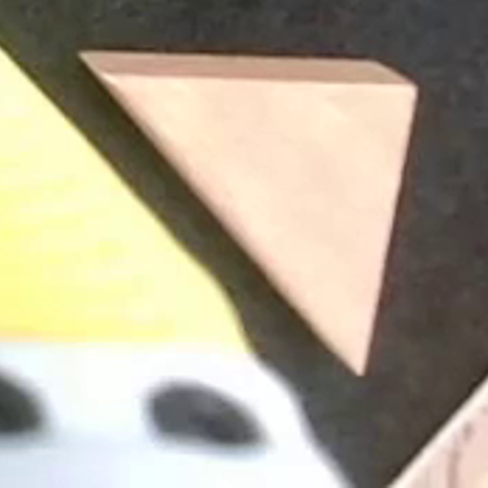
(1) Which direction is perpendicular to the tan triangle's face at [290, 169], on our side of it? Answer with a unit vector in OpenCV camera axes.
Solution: [0.38, 0.50, -0.78]
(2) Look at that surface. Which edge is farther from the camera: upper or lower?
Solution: The lower edge.
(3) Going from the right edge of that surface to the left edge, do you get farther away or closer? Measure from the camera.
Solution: Closer.
